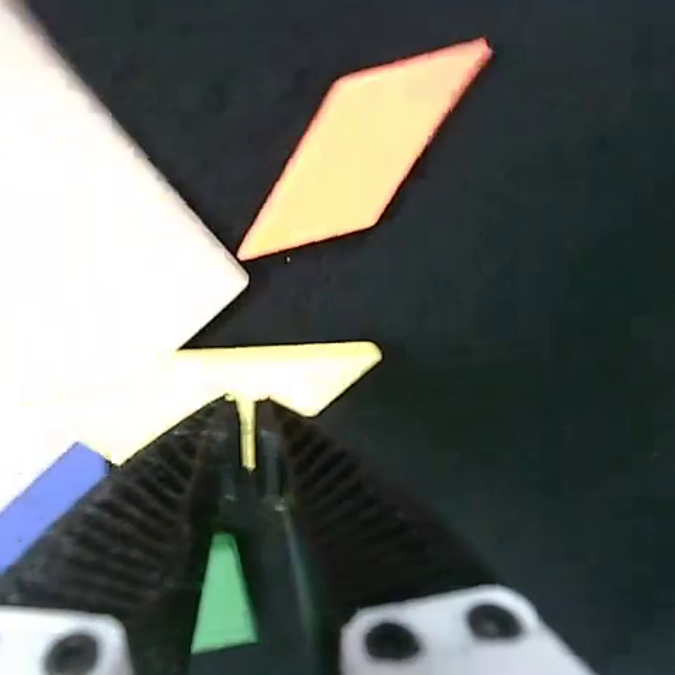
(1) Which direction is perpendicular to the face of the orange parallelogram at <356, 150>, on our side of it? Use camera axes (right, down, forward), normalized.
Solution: [0.21, 0.31, -0.93]
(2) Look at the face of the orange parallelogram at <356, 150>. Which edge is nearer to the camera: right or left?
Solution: Left
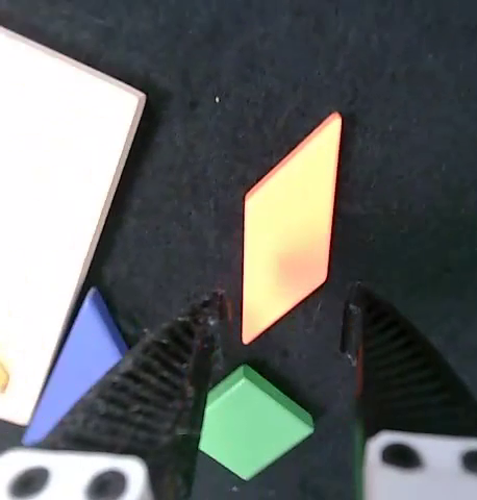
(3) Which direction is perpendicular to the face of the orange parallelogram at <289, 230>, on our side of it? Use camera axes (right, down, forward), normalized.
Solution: [-0.06, 0.40, -0.91]
